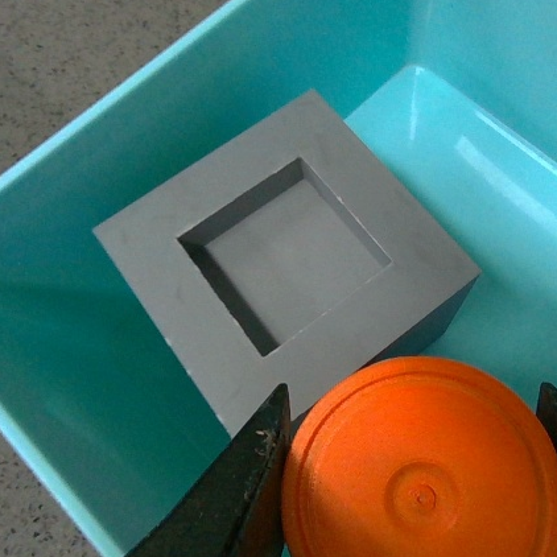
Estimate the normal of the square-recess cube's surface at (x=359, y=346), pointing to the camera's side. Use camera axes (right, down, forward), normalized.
(-0.13, -0.37, -0.92)
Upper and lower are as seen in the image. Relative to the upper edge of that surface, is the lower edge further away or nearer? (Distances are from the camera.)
Nearer.
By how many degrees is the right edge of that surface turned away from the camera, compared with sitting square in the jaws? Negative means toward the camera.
0
